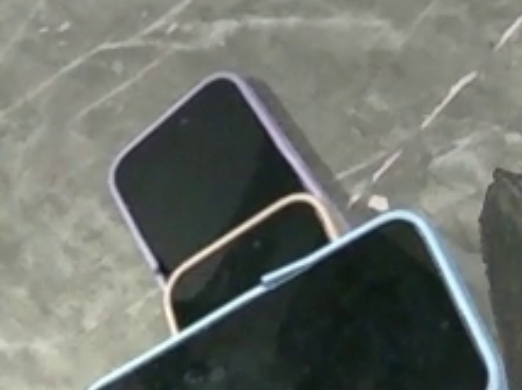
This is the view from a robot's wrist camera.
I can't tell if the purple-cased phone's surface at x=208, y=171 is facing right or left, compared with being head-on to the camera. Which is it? left
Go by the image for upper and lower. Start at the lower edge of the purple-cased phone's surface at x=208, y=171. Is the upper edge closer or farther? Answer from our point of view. farther
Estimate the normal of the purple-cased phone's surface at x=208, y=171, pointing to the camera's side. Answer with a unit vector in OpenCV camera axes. x=-0.48, y=-0.35, z=-0.80
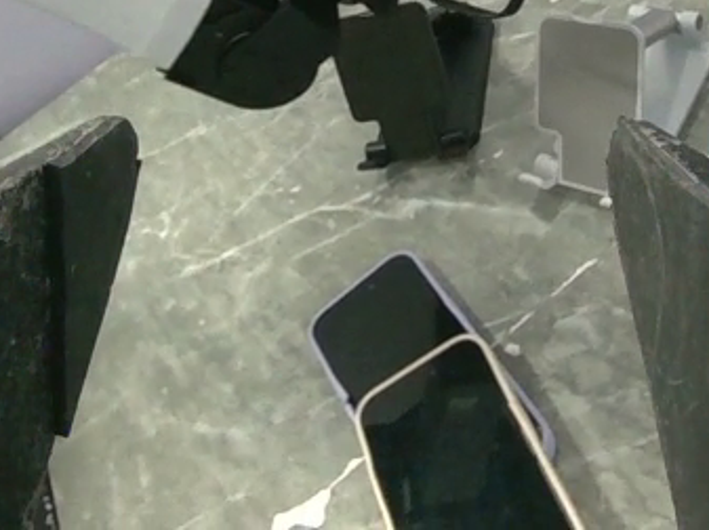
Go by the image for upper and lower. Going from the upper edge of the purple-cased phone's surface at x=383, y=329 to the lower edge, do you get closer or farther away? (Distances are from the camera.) closer
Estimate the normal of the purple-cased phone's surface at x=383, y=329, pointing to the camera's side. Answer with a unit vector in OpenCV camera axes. x=-0.47, y=-0.56, z=-0.68
